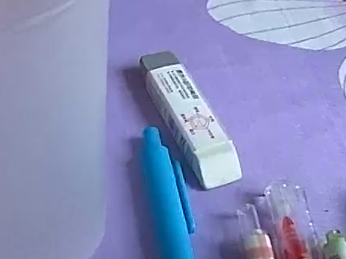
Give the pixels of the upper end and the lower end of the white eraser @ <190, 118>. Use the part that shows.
<152, 51> and <227, 186>

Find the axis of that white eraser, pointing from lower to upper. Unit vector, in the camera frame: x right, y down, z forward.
x=-0.40, y=-0.75, z=0.53

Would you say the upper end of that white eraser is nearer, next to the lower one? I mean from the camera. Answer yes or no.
no

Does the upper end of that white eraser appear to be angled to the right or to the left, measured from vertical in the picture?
to the left

